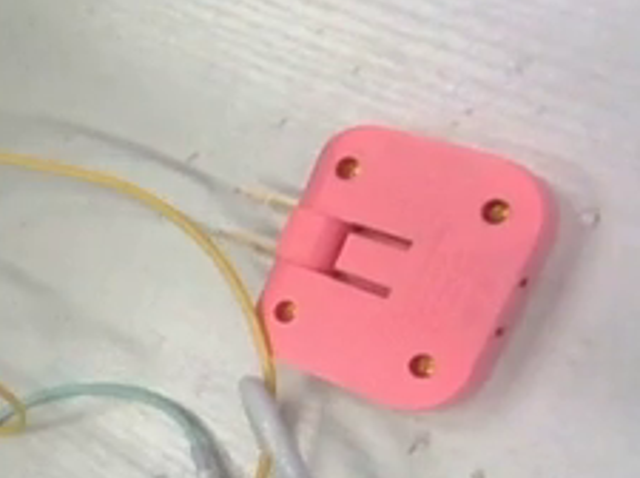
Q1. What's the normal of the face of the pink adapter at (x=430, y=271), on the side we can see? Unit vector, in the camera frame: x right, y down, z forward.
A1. [-0.35, -0.11, -0.93]

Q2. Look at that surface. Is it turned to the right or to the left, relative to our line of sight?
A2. Left

